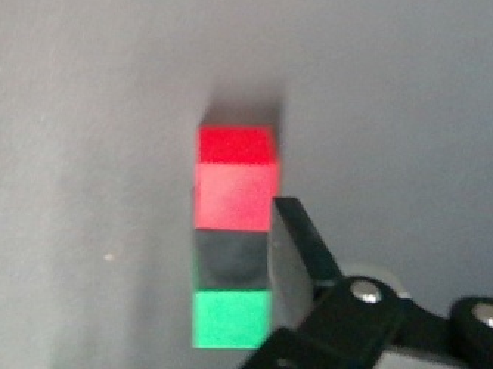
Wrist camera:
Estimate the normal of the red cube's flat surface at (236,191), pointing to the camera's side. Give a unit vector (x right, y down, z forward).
(0.08, 0.43, -0.90)
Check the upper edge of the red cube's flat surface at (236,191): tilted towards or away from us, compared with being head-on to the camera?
towards us
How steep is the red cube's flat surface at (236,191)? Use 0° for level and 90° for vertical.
7 degrees
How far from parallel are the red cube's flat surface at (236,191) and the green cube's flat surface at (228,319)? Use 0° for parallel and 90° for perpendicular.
11 degrees
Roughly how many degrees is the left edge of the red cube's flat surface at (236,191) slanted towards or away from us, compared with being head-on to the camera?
towards us by 4 degrees
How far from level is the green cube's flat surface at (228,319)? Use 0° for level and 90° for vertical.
17 degrees
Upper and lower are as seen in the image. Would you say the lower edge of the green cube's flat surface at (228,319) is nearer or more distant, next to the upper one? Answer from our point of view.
more distant
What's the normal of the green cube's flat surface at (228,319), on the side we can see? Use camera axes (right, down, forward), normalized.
(0.02, 0.26, -0.97)
